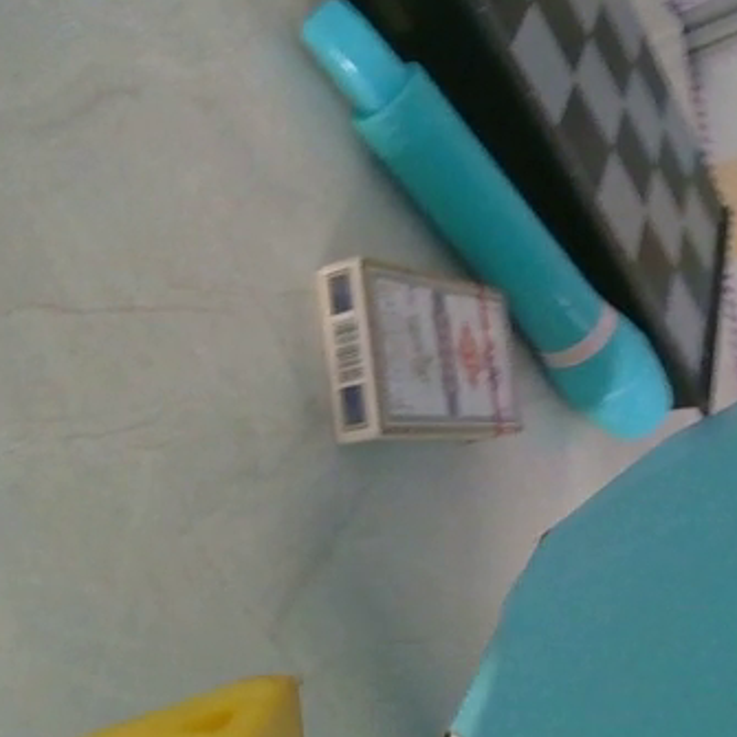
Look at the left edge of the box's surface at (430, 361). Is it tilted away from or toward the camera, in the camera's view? toward
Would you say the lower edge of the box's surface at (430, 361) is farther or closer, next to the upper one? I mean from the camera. closer
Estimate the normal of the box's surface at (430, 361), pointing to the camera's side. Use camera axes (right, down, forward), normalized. (0.75, -0.21, -0.63)
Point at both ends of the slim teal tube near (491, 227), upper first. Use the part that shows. (318, 9) and (651, 431)
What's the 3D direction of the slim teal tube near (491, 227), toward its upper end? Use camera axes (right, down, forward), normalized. (-0.63, -0.62, -0.46)
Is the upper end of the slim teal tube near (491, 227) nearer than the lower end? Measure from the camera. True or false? true
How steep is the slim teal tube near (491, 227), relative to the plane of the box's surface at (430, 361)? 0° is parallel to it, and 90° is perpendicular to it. 3 degrees
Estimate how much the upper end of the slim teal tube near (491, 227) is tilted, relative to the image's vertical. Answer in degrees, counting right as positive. -38
